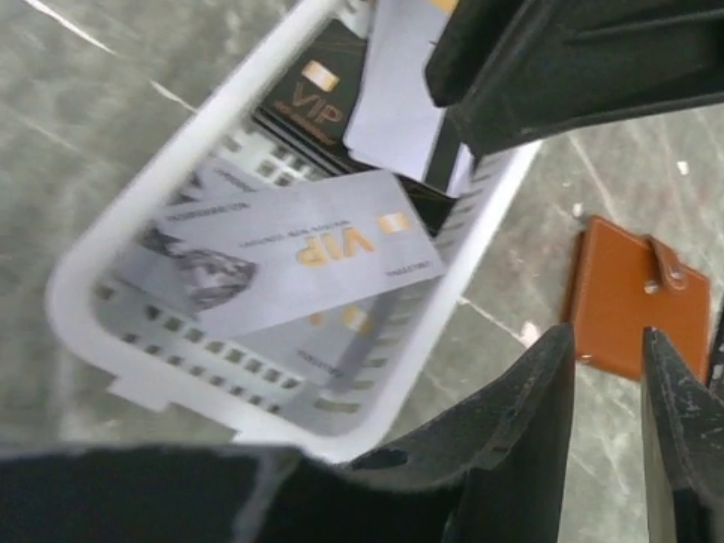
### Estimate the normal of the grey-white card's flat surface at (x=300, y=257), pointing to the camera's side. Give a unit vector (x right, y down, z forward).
(0.15, -0.46, -0.87)

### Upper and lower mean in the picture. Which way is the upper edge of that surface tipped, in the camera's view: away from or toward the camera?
away

